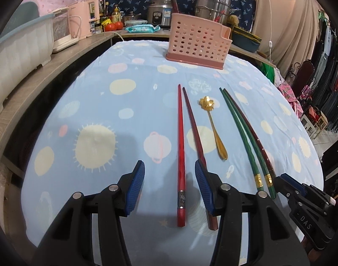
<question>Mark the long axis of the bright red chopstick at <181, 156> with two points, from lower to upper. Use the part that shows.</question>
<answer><181, 226> and <179, 84></answer>
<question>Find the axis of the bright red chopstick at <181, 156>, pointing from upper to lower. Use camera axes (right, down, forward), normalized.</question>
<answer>[-0.04, 0.79, -0.61]</answer>
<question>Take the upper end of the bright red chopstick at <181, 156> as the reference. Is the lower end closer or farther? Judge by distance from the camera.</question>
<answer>Closer.</answer>
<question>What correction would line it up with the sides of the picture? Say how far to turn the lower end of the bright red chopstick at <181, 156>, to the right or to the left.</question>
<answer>Turn it 1° left.</answer>
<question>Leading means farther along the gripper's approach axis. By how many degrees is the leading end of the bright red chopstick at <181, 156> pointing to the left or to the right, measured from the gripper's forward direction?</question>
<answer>3° right.</answer>
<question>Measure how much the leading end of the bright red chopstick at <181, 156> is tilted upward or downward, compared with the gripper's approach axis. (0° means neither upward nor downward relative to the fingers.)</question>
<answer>35° up.</answer>
